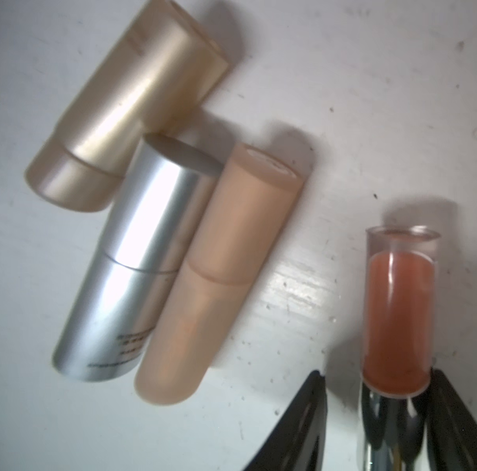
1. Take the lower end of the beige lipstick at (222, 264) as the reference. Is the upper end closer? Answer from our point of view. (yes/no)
Yes
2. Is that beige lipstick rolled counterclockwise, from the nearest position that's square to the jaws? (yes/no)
No
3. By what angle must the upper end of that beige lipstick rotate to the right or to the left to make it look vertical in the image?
Turn it to the left by 25°
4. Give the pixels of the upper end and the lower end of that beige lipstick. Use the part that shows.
(272, 156) and (158, 404)
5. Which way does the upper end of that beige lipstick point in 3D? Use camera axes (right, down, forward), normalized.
[0.36, -0.83, -0.42]
